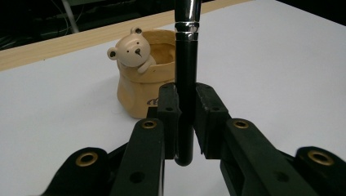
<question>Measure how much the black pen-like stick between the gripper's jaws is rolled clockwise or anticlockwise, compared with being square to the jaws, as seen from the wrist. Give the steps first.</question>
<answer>Ends: upper x=187, y=0; lower x=185, y=165
Axis, lower to upper (right, down, forward): (0.00, -0.98, -0.22)
Fingers: (0.00, -0.30, 0.95)
Result: 0°.</answer>
